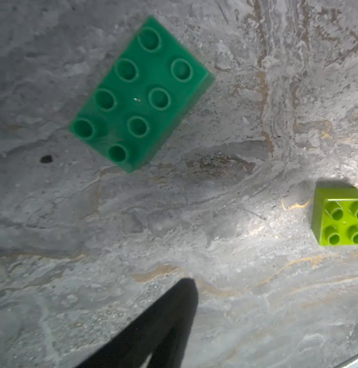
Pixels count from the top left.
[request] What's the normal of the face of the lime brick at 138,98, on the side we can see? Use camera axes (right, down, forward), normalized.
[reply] [-0.29, 0.32, -0.90]
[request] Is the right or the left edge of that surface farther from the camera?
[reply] left
